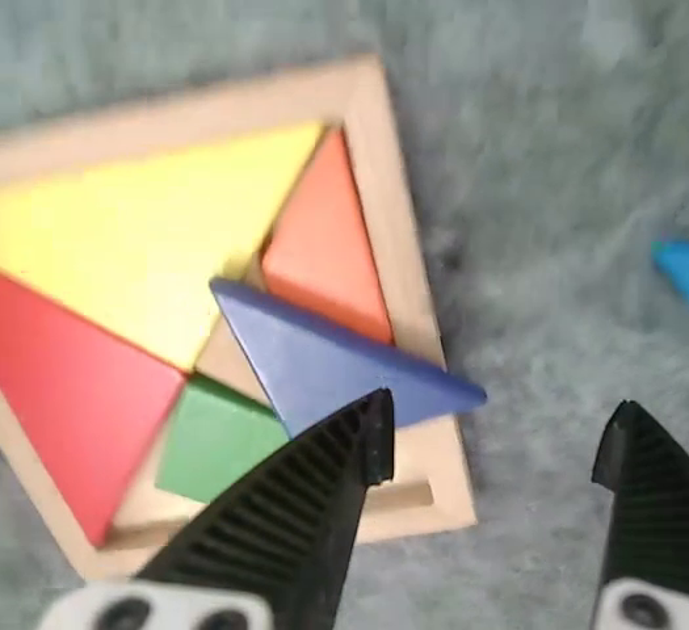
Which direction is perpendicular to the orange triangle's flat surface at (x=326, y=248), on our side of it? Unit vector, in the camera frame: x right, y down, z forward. (-0.15, 0.40, -0.91)
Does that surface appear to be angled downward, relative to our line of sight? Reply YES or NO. YES
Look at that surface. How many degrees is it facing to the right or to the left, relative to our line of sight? Left by 11 degrees
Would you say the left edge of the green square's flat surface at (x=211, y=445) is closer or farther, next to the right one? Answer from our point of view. Farther
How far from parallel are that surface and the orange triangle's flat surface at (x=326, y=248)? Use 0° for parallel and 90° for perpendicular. 1 degree
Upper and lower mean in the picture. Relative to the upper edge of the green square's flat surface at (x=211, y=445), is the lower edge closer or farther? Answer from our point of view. Farther
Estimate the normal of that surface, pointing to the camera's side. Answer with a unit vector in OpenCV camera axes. (-0.15, 0.41, -0.90)
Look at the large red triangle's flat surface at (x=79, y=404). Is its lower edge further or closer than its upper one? Further
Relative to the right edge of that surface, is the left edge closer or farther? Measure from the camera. Farther
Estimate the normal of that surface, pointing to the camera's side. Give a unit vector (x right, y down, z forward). (-0.17, 0.41, -0.90)
